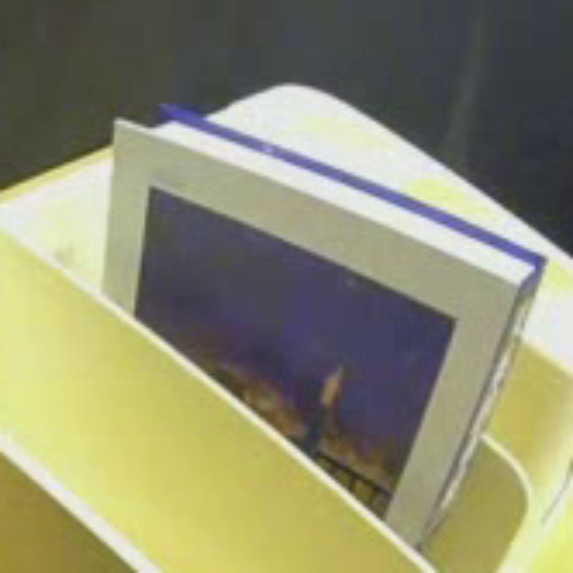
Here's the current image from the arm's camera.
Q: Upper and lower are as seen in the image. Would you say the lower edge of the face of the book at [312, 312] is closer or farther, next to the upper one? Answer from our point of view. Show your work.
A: Normal (right, down, forward): (-0.51, 0.33, -0.79)
Result: farther
